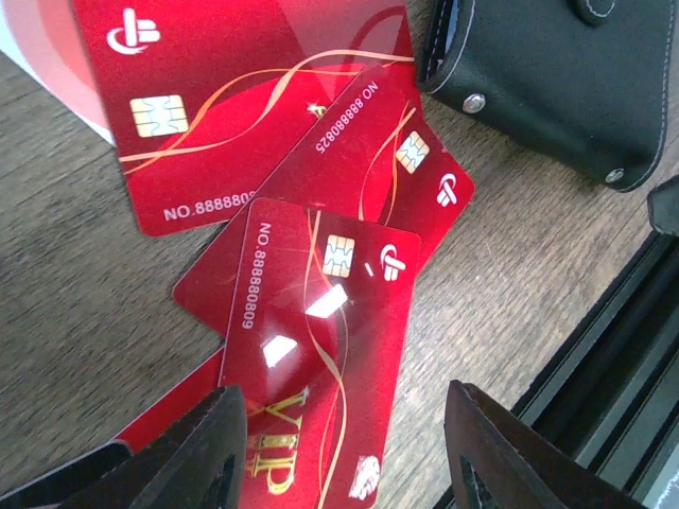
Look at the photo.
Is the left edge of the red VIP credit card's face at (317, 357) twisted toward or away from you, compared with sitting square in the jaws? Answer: toward
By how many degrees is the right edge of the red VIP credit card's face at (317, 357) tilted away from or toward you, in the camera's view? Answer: away by 25 deg
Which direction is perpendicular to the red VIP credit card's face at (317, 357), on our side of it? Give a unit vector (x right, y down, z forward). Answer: (0.45, 0.05, -0.89)
